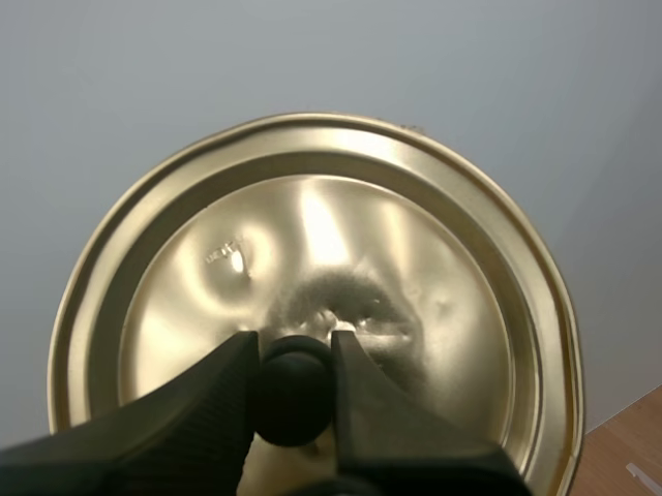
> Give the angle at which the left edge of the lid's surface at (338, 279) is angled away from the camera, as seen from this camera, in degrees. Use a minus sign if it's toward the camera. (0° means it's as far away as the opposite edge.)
5
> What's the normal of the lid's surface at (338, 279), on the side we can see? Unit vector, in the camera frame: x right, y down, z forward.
[-0.10, -0.06, -0.99]
